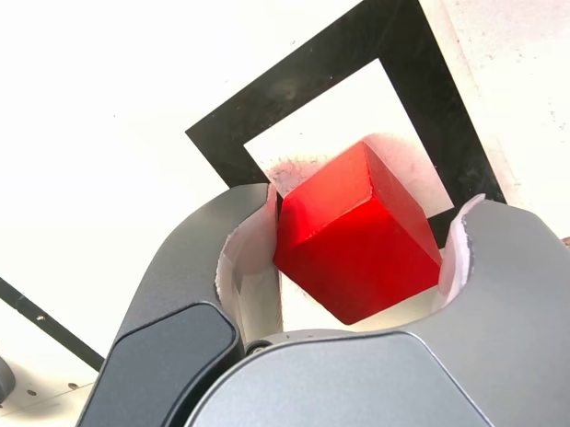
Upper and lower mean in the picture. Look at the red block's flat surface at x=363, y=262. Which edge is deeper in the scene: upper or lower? lower
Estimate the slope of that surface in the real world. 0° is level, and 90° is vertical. 4 deg
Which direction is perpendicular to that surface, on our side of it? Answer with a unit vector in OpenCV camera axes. (-0.09, 0.47, -0.88)
